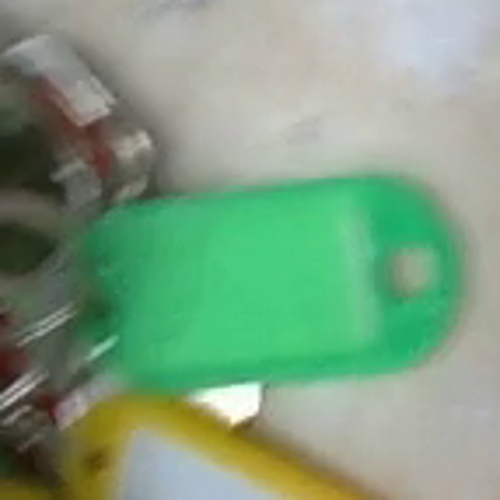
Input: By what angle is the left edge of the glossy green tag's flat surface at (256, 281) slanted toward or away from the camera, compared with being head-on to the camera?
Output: Away from the camera by 28°.
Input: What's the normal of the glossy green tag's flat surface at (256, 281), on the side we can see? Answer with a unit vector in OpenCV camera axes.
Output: x=-0.47, y=0.01, z=-0.88
